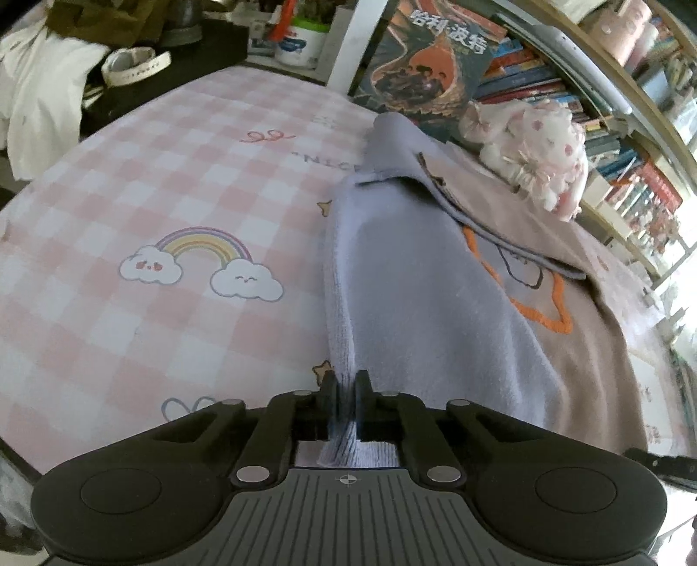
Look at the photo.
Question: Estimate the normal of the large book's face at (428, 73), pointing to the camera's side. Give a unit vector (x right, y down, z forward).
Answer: [-0.26, 0.48, -0.84]

